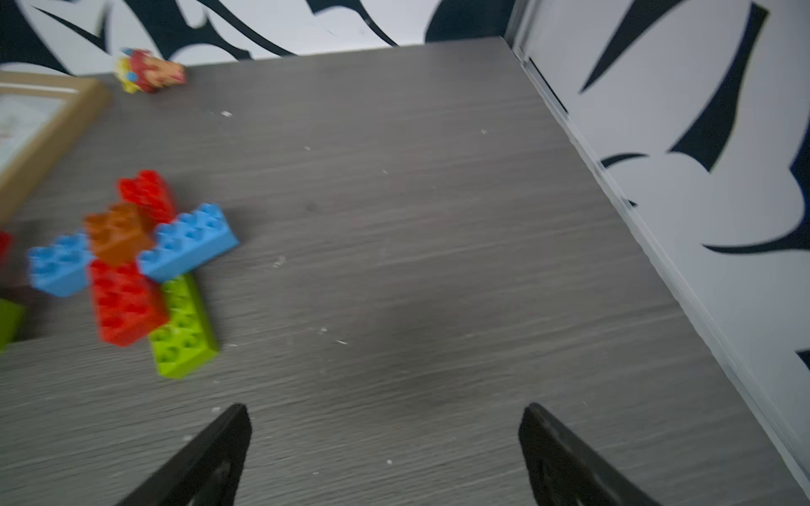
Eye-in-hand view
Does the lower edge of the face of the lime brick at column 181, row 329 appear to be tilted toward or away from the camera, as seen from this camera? toward the camera
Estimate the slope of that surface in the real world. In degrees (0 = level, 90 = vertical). 2 degrees
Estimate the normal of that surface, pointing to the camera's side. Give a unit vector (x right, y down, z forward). x=0.08, y=-0.49, z=-0.87
